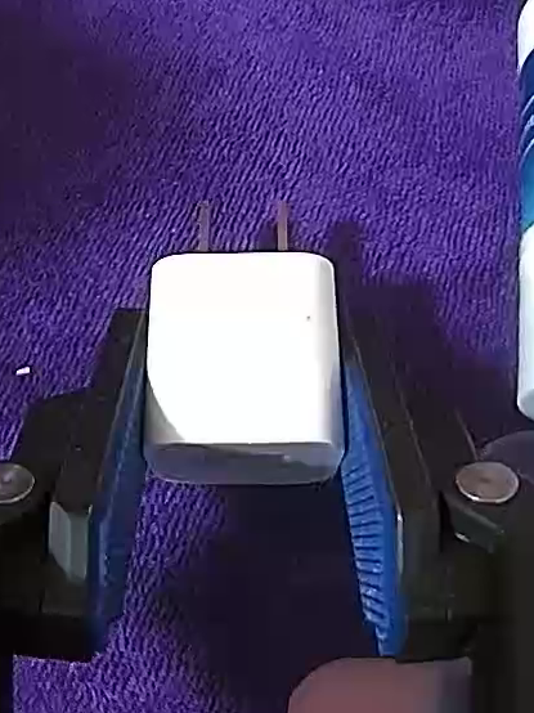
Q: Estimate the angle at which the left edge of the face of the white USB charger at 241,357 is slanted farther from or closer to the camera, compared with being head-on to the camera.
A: 6° farther
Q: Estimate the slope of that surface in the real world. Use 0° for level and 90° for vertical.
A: 1°
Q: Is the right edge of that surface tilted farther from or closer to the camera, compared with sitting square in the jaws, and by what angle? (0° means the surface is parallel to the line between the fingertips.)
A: 5° closer
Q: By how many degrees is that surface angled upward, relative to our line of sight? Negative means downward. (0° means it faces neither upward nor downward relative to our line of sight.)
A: 19
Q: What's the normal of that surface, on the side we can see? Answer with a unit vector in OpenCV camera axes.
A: x=-0.07, y=-0.32, z=-0.94
